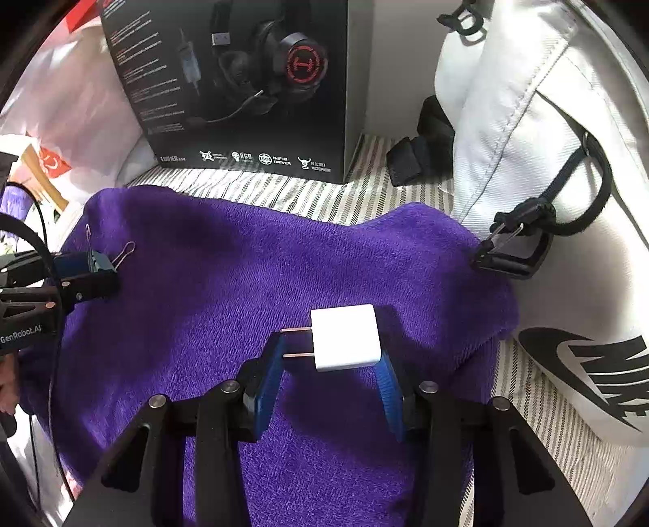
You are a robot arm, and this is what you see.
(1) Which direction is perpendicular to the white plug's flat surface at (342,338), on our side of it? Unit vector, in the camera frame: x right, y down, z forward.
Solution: x=-0.10, y=-0.49, z=-0.87
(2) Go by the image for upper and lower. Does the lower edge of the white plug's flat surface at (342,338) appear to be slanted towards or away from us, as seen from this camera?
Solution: Towards us.
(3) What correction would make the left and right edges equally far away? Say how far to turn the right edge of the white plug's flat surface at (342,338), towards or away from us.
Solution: Turn it away from us by 2 deg.
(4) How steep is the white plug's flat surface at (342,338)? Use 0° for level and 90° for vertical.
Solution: 3 deg.
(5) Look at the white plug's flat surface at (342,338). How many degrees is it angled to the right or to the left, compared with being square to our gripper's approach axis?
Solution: To the left by 6 deg.
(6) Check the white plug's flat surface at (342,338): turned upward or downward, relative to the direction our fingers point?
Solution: Upward.
